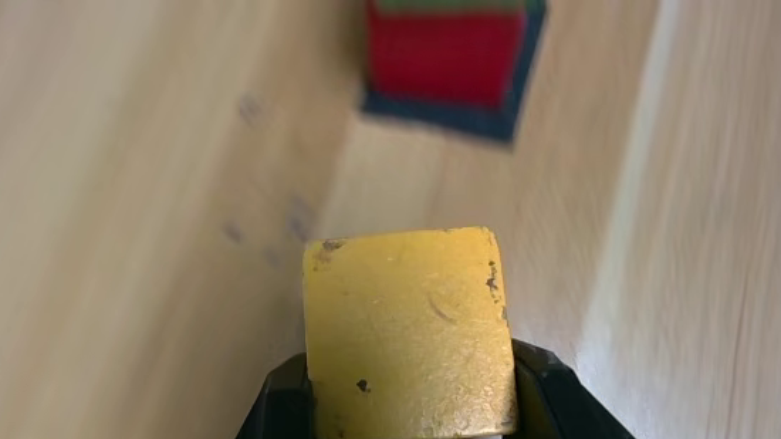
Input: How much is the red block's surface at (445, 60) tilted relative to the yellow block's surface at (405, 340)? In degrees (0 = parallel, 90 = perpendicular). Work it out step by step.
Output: Normal (right, down, forward): [-0.22, 0.86, -0.47]
Other normal: [0.00, -0.35, -0.94]
Result: 82°
